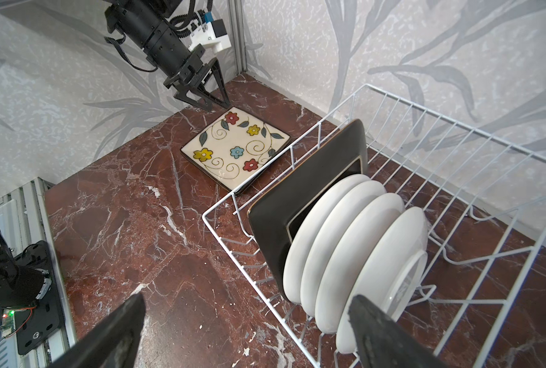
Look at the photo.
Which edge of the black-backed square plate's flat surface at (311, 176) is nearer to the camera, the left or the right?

the left edge

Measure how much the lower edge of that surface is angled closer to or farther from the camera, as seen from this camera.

3° closer to the camera

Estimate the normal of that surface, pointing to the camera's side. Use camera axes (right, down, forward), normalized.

x=0.46, y=-0.01, z=-0.89

